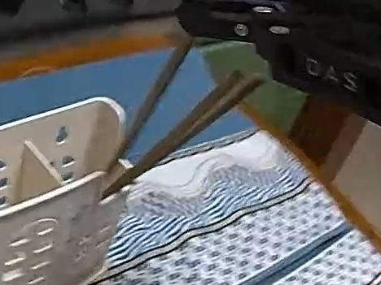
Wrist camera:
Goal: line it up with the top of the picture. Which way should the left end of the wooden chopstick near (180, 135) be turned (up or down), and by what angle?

turn it 38° up

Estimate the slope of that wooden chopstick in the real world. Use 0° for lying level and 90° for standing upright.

63°

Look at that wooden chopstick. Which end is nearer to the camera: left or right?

right

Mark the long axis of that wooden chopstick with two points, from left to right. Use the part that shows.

(100, 197) and (257, 73)

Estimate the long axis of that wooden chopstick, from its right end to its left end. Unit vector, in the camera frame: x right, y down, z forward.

(-0.71, 0.53, 0.46)

